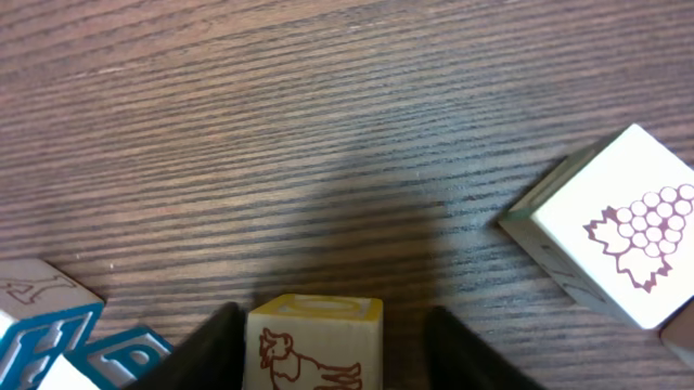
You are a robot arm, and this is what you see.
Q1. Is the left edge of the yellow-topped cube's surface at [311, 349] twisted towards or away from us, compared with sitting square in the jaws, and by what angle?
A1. away from us by 3 degrees

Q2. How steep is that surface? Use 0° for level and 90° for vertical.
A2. 6 degrees

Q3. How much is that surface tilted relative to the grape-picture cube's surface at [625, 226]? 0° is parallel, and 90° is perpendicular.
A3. 8 degrees

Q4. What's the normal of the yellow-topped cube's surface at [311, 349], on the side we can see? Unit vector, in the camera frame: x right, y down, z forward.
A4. (-0.05, -0.13, -0.99)

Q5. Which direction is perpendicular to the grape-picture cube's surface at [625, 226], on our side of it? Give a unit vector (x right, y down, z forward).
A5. (-0.19, -0.11, -0.98)

